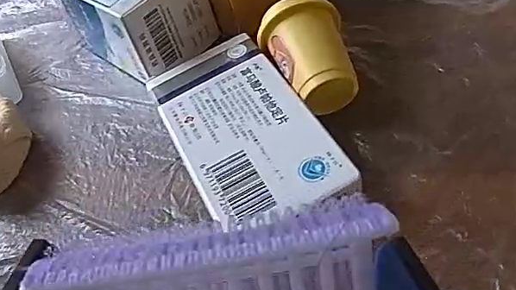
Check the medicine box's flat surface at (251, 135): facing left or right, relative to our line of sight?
left
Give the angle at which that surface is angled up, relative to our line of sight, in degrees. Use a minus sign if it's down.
40
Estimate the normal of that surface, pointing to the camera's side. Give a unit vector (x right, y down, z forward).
(-0.22, -0.61, -0.76)
